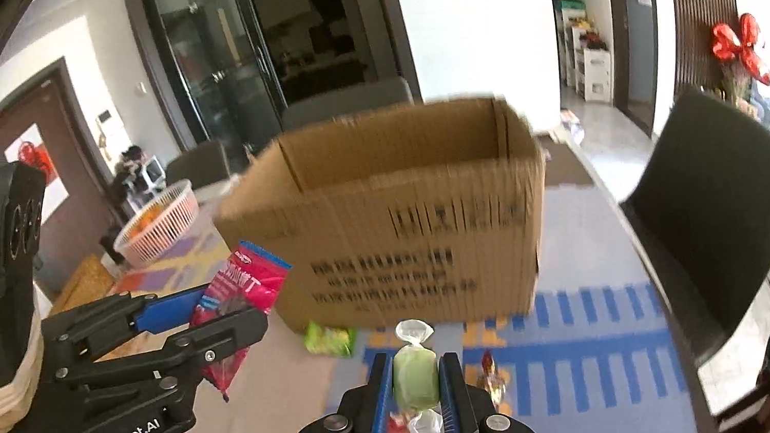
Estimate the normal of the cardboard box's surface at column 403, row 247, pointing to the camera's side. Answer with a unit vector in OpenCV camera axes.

x=-0.12, y=0.62, z=-0.78

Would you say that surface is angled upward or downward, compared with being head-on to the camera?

Down.

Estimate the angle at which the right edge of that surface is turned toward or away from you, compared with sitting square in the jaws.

3 deg toward.

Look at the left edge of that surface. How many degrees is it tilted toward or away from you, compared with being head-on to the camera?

6 deg away.

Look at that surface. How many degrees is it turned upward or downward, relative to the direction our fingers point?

34 deg down.

